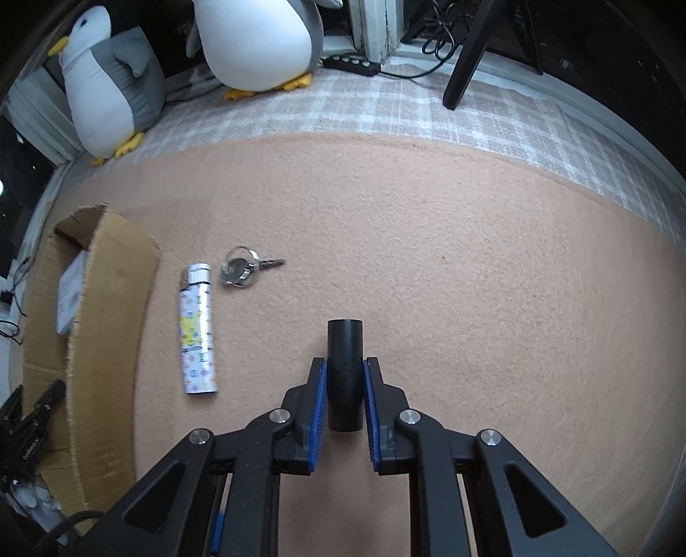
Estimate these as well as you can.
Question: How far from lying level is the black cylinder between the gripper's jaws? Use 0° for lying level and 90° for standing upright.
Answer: 7°

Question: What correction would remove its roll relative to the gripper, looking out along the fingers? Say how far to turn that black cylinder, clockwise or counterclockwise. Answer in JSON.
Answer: {"turn": "none", "degrees": 0}

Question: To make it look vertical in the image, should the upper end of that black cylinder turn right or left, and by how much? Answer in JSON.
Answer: {"turn": "none", "degrees": 0}

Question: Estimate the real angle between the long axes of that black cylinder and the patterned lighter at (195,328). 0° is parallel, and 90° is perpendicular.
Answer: 13°

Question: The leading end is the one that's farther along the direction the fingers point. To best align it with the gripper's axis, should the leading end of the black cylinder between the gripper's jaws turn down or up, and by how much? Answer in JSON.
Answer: {"turn": "down", "degrees": 67}

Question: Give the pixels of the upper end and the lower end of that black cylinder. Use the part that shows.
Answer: (345,319) and (345,431)

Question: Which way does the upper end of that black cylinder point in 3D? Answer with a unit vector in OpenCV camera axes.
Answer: [0.01, -0.98, 0.22]

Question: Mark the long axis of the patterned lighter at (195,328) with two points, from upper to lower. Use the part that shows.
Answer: (196,263) and (201,393)

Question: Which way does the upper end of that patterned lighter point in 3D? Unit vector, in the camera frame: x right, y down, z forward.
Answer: [-0.17, -0.92, 0.34]

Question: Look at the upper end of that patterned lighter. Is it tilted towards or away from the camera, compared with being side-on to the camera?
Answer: Away

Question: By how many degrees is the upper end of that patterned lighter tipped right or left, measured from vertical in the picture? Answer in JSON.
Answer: {"direction": "left", "degrees": 2}

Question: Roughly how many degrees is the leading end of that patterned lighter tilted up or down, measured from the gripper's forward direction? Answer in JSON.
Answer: {"direction": "up", "degrees": 59}

